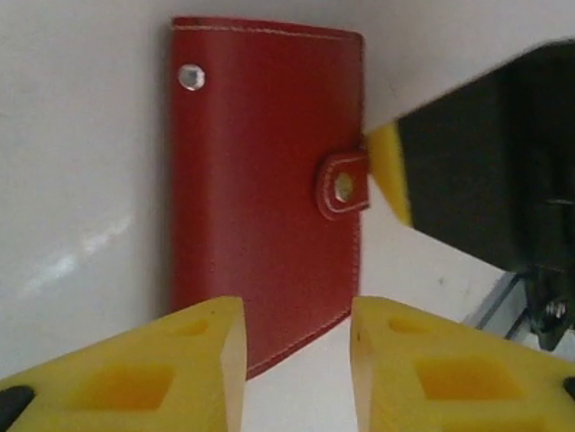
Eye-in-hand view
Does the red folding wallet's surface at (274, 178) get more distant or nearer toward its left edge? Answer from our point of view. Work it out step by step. Normal (right, down, forward): [0.68, 0.21, -0.70]
Result: Nearer
